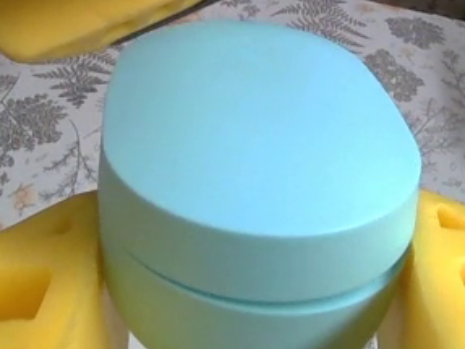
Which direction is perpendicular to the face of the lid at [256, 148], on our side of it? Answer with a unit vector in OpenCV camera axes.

x=0.06, y=-0.70, z=-0.71

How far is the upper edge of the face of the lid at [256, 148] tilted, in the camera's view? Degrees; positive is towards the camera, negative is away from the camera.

-47

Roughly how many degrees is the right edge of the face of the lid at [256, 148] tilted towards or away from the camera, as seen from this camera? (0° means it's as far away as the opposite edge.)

7 degrees away from the camera

